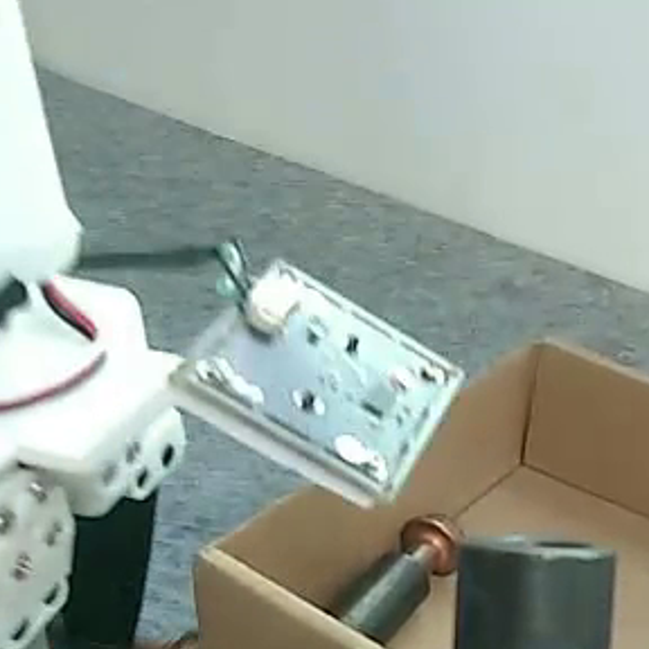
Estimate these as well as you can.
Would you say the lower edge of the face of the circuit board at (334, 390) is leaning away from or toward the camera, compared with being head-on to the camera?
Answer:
toward the camera
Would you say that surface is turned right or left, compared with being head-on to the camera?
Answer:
right
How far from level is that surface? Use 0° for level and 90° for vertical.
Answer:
23°
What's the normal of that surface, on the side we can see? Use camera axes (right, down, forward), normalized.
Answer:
(0.29, -0.68, -0.67)
